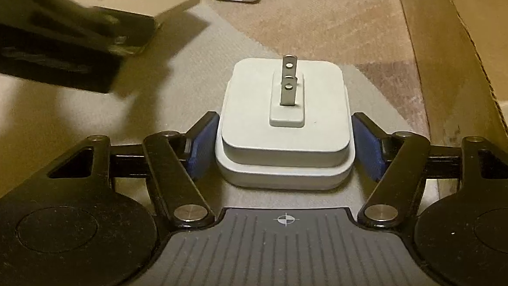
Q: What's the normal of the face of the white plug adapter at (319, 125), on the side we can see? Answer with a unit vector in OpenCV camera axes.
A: (-0.02, -0.55, -0.84)
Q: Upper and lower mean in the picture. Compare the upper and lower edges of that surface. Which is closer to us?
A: The lower edge.
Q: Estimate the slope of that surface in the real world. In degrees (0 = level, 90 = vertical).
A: 2°.
